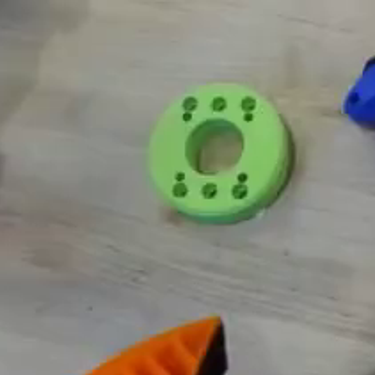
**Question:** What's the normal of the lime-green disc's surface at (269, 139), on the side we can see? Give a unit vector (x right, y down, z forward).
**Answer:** [-0.36, -0.34, -0.87]

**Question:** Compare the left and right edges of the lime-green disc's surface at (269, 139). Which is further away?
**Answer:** Left.

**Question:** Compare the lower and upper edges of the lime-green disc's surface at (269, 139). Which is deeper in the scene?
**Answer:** Upper.

